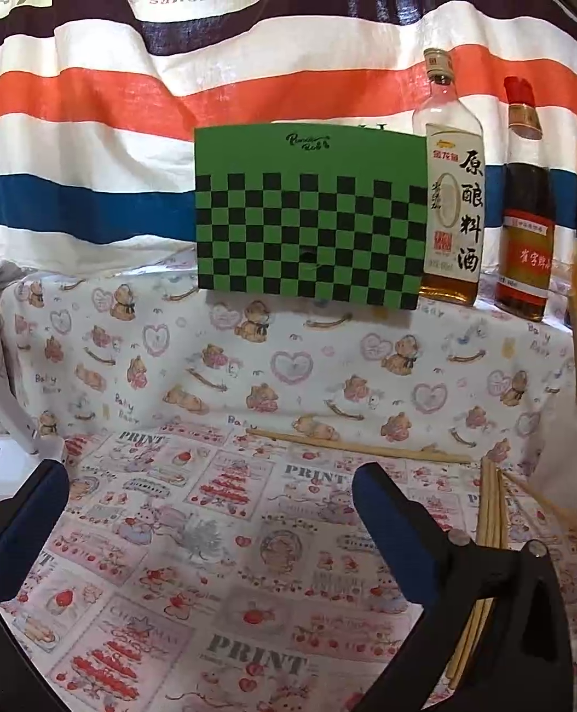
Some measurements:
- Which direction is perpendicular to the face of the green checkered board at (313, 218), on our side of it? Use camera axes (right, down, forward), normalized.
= [-0.12, 0.41, -0.90]
